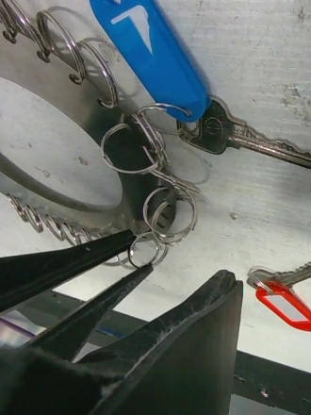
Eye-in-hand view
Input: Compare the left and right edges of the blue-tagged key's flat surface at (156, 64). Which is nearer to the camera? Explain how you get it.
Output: Normal (right, down, forward): [-0.50, 0.68, -0.54]
Result: right
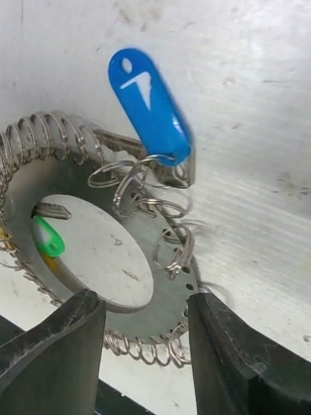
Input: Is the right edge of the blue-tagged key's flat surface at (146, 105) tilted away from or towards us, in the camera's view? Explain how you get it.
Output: Normal (right, down, forward): [-0.54, 0.44, -0.71]
Result: towards
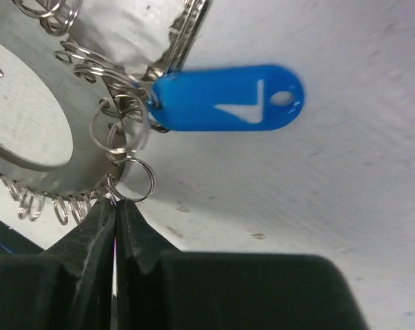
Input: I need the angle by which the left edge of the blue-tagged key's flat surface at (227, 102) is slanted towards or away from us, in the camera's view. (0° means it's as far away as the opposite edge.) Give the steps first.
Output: Normal (right, down, forward): [-0.18, 0.63, -0.75]
Result: away by 7 deg
